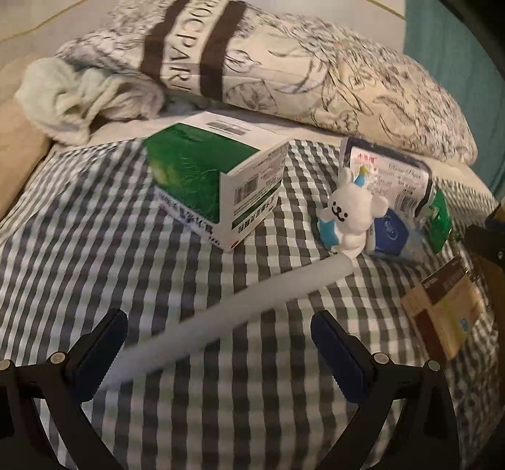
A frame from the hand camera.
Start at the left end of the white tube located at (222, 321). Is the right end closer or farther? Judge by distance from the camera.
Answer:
Farther.
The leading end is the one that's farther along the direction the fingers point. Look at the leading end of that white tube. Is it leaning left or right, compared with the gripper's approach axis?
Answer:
Right.
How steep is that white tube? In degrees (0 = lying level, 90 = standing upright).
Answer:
1 deg.
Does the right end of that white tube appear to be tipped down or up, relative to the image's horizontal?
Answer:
Up.
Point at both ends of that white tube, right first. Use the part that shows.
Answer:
(344, 249) and (92, 376)
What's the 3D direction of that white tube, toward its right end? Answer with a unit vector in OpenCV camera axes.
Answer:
[0.84, -0.38, 0.39]
